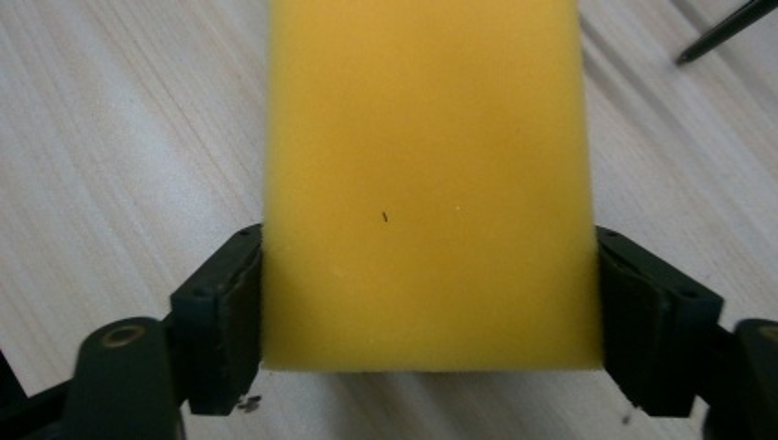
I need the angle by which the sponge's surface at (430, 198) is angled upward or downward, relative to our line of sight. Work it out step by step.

Normal (right, down, forward): (0.00, -0.10, -0.99)
Result: 9° upward

